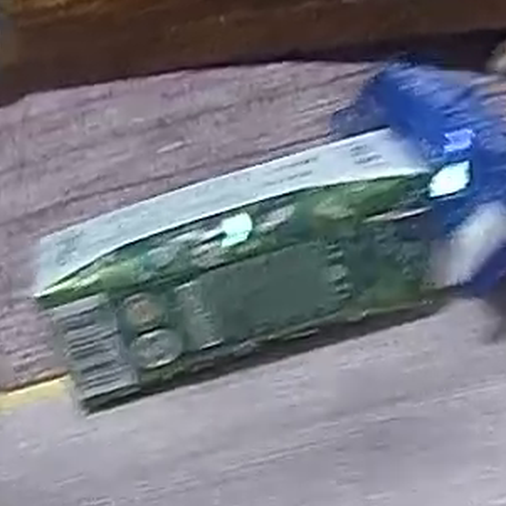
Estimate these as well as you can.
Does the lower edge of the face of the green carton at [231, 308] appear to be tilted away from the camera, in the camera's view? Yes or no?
yes
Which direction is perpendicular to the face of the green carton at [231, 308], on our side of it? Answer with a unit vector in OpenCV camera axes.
x=0.15, y=0.39, z=-0.91
